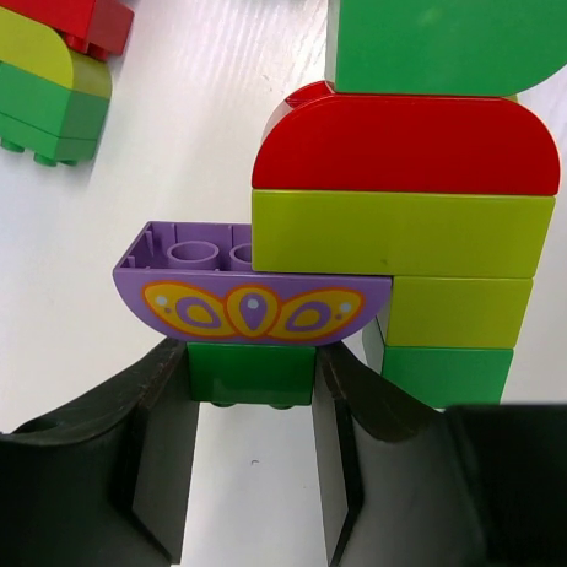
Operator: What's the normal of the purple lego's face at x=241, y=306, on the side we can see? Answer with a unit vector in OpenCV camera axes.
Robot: [-0.01, 0.56, -0.83]
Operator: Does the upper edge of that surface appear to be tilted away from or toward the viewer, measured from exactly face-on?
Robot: Toward the viewer.
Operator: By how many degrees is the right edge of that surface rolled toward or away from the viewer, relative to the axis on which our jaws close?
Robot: 1 deg toward the viewer.
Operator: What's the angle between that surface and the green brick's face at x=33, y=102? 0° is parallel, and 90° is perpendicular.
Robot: 20 deg.
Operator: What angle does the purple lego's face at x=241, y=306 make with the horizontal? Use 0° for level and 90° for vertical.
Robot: 21 deg.
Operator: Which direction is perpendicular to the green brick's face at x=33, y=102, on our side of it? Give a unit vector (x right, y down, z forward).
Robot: [-0.12, 0.25, -0.96]
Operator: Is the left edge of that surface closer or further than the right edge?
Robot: Further.
